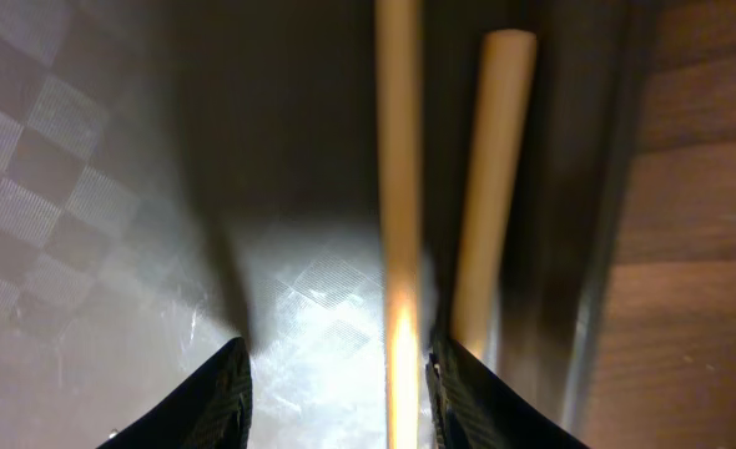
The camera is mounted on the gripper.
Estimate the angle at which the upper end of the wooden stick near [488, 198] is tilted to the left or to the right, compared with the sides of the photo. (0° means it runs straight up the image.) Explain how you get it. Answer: Ends: upper [509, 30]; lower [466, 355]
Result: Right by 8 degrees
